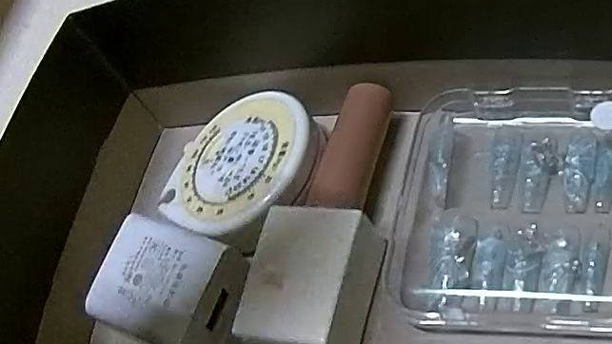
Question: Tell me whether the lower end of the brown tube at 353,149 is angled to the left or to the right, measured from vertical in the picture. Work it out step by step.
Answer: Ends: lower 331,214; upper 377,84
Result: Left

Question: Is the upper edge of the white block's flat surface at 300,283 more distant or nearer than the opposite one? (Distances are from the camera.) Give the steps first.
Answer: Normal (right, down, forward): (-0.41, -0.52, -0.75)
Result: More distant

